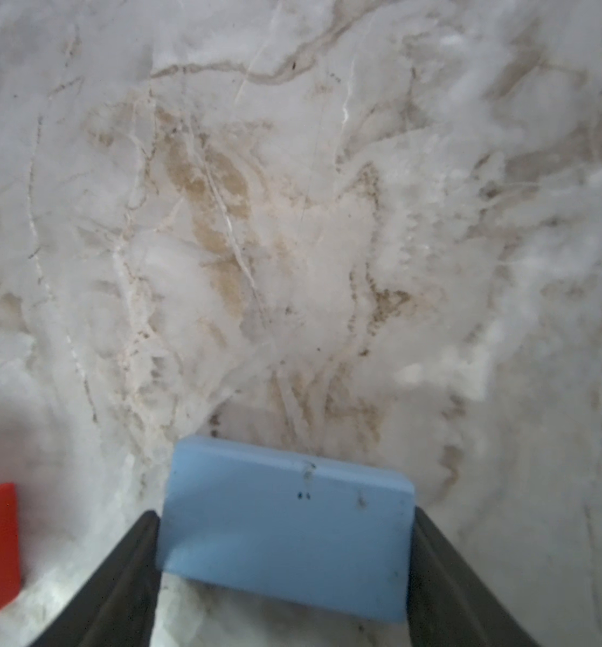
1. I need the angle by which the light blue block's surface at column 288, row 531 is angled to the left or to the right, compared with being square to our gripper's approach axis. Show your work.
Normal (right, down, forward): (0.01, -0.18, -0.98)
Fingers: (-0.06, -0.46, 0.89)
Result: 4 degrees left
